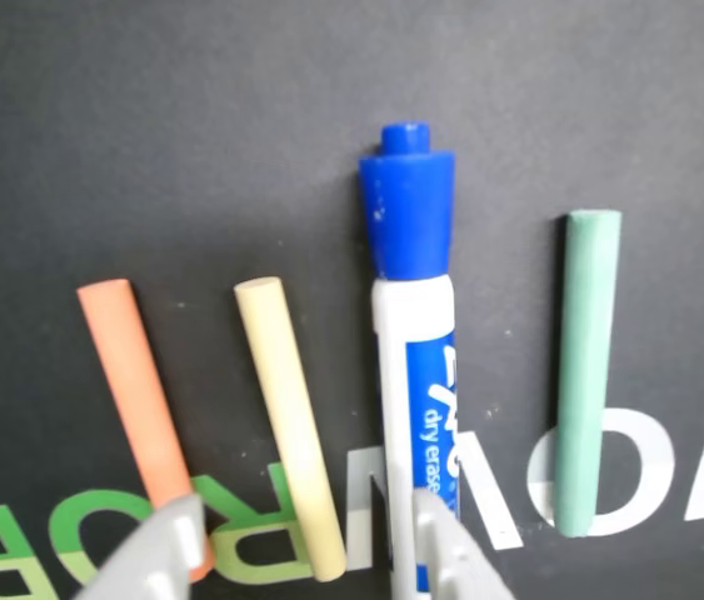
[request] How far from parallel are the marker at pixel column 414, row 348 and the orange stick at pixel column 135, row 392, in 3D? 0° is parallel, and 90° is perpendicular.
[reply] 5°
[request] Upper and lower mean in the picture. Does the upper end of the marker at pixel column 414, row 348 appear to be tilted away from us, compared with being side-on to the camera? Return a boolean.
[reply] False
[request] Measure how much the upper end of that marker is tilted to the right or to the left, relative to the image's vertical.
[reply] 0°
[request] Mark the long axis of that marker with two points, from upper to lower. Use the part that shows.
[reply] column 413, row 122 and column 414, row 599
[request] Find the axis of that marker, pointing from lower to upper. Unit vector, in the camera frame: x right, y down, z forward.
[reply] (-0.04, -0.96, -0.28)
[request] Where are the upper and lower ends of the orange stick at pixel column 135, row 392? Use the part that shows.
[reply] column 102, row 282 and column 170, row 502
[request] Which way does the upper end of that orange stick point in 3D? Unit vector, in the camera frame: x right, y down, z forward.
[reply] (-0.13, -0.96, -0.26)
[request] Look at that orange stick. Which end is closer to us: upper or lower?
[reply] Upper
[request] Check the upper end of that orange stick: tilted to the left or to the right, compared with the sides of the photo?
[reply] Left
